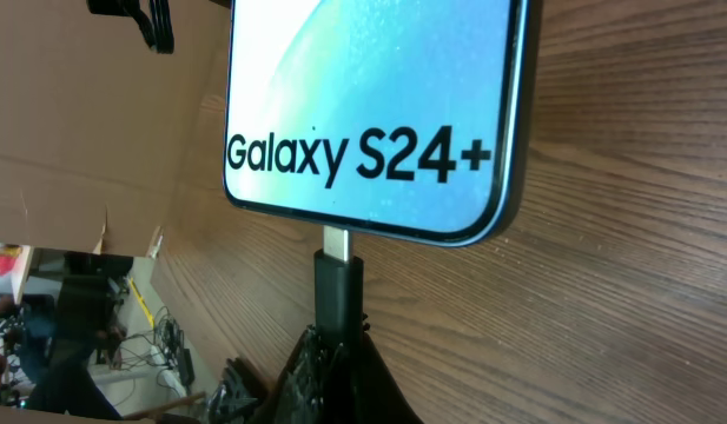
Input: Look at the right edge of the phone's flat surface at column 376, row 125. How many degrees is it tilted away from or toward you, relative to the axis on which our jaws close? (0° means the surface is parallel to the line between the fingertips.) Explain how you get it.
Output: Normal (right, down, forward): (-0.59, -0.02, -0.81)
Line between the fingertips: (1.00, 0.01, 0.04)
Result: 38 degrees toward
